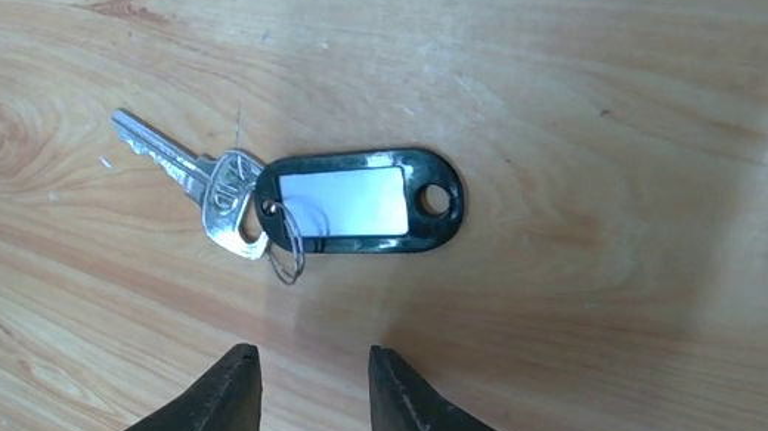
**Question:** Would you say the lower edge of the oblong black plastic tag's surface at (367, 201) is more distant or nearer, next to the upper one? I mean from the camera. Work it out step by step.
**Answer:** Normal (right, down, forward): [-0.39, 0.27, -0.88]
Result: More distant.

